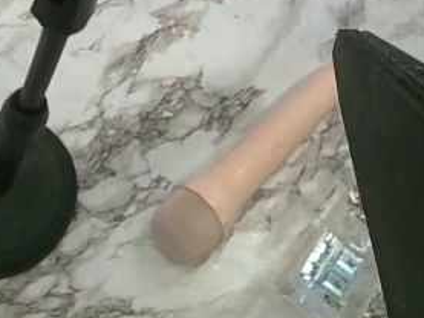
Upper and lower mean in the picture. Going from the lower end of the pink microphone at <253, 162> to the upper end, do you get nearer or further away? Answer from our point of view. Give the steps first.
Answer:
Ends: upper <338, 74>; lower <163, 254>
Axis, lower to upper (right, down, forward): [0.60, -0.54, 0.59]
Result: further away
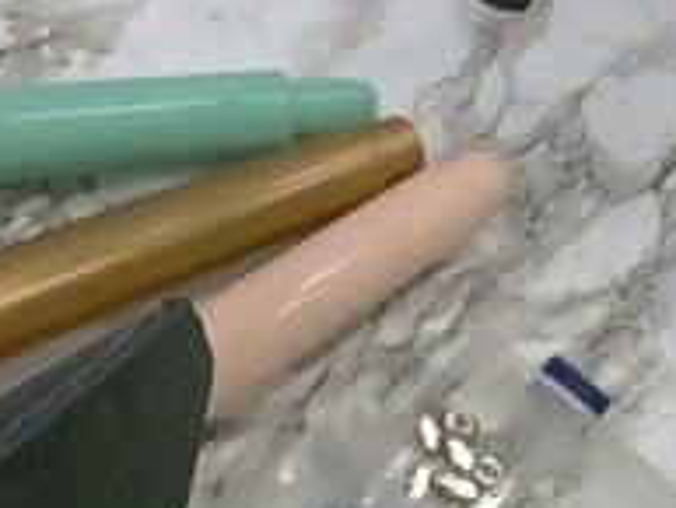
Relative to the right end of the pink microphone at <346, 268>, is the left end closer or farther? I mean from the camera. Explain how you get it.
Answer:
Ends: left <183, 375>; right <502, 166>
Axis, right to left (right, down, forward): [-0.74, 0.48, -0.47]
Result: closer
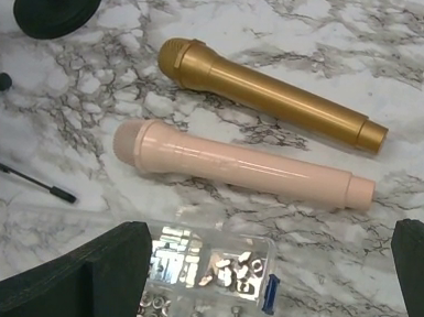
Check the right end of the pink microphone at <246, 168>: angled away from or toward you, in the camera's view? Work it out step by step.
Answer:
Ends: right <372, 197>; left <114, 137>
Axis, left to right (right, down, forward): [0.91, 0.21, -0.35]
Result: toward me
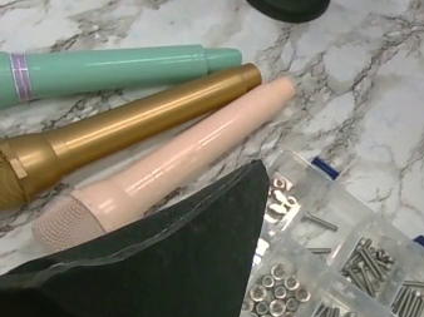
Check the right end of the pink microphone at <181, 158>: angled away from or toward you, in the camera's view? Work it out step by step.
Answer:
Ends: right <293, 85>; left <43, 247>
Axis, left to right (right, down, forward): [0.71, -0.52, 0.47]
Result: away from me
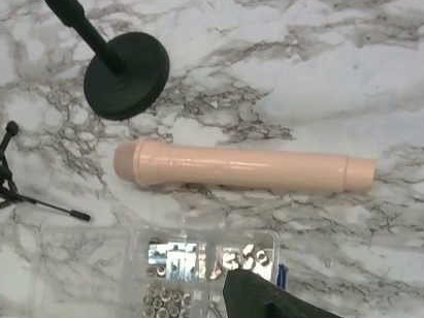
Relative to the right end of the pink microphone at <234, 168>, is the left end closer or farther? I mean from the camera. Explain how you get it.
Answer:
Ends: left <113, 160>; right <373, 177>
Axis, right to left (right, down, forward): [-0.97, -0.07, 0.24]
Result: farther
